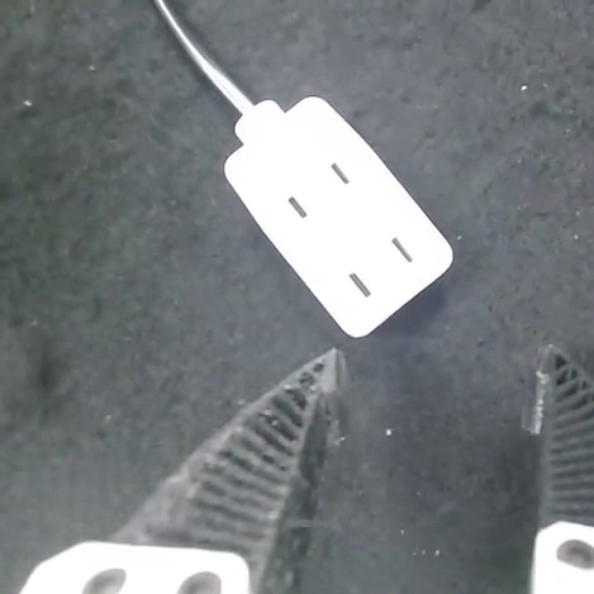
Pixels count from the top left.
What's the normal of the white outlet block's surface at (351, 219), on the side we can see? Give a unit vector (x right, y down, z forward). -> x=-0.17, y=-0.06, z=-0.98
